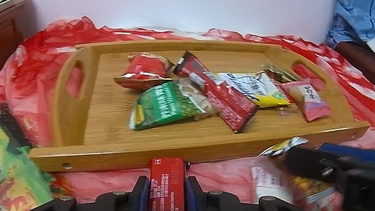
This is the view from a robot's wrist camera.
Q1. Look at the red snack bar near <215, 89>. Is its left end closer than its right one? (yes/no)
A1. no

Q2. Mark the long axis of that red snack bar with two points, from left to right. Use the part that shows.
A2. <180, 57> and <250, 123>

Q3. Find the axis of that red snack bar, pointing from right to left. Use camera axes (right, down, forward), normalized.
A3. [-0.47, -0.56, 0.68]

